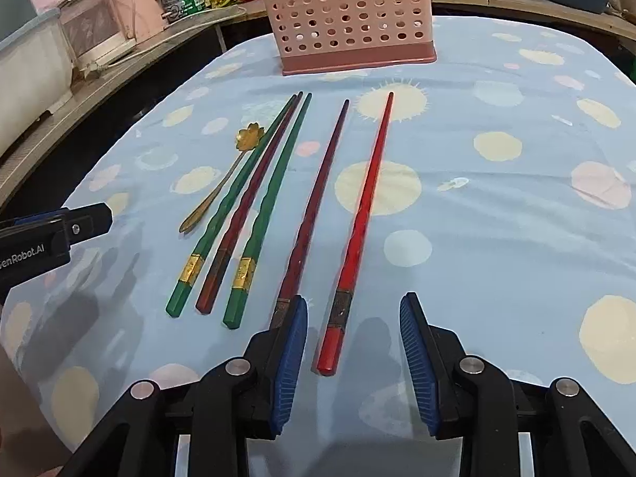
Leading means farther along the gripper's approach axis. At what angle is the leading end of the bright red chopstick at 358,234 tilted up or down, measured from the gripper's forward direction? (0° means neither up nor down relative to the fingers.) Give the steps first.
Ends: upper 391,92; lower 324,375
Axis, lower to upper (right, down, forward): x=0.26, y=-0.77, z=0.59
Fingers: x=0.10, y=-0.30, z=0.95
Result: up by 34 degrees

